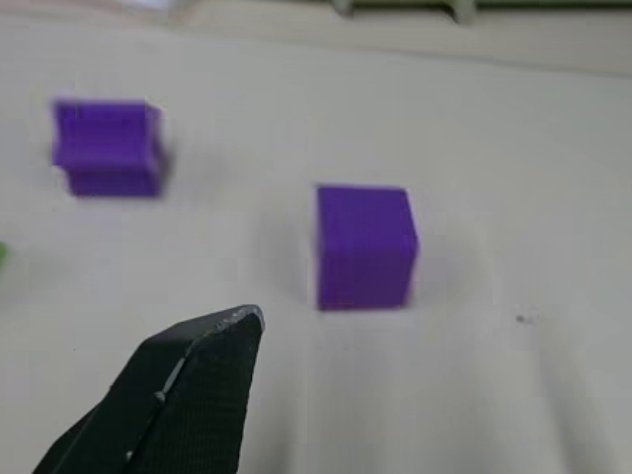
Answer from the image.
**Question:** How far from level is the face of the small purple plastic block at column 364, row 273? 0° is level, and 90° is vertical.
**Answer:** 89 deg

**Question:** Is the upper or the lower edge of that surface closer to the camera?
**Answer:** the upper edge

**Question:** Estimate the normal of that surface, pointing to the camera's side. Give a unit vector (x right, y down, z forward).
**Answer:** x=0.04, y=0.63, z=-0.77

